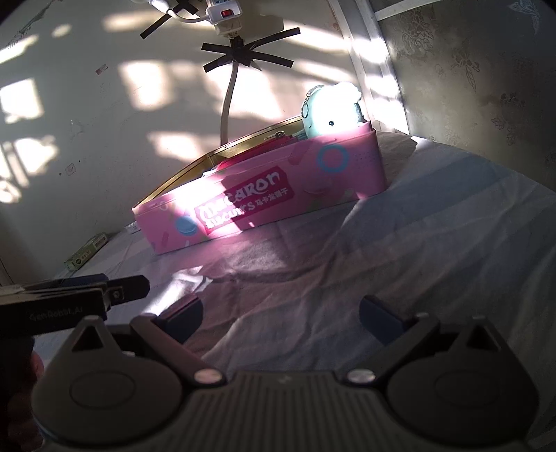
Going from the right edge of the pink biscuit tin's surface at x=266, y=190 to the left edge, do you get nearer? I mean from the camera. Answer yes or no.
no
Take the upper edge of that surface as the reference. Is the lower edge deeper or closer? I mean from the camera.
deeper
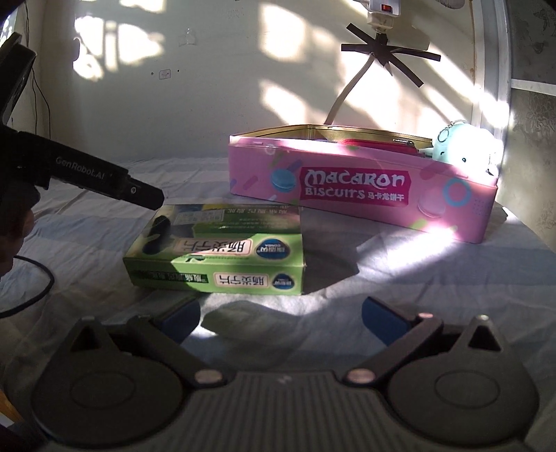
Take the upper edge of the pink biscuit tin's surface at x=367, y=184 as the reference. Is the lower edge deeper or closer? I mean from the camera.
deeper
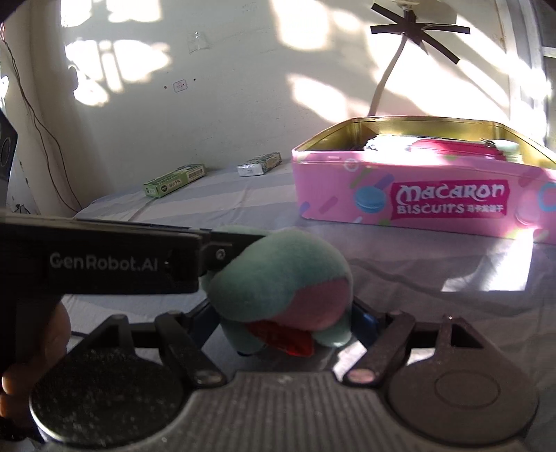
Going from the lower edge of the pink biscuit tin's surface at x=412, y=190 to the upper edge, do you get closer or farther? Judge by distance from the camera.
closer
